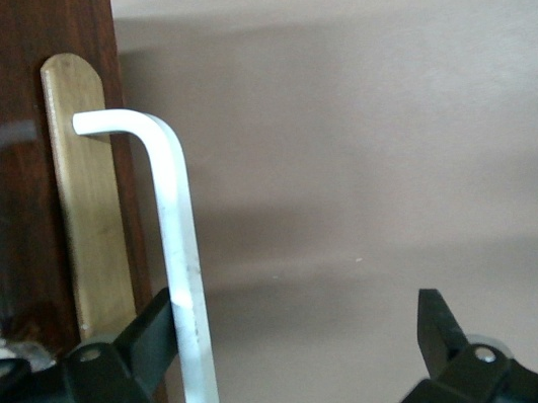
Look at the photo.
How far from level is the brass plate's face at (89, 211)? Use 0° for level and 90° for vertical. 79°
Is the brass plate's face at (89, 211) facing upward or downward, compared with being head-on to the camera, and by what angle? Upward by 8°
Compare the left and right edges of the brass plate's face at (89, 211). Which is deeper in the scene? The right edge
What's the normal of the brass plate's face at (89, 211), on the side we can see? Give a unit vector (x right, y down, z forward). x=0.90, y=-0.13, z=-0.43
